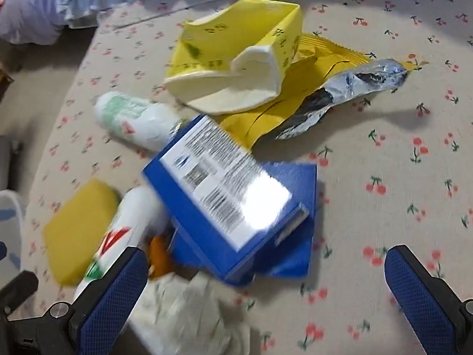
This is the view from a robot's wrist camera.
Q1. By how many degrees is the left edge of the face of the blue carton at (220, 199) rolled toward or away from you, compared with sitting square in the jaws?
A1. away by 14 degrees

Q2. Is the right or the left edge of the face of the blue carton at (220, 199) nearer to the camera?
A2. right

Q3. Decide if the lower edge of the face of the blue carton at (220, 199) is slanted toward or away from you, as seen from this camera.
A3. toward

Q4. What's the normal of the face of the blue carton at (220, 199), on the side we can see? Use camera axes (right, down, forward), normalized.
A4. [-0.33, -0.35, -0.87]

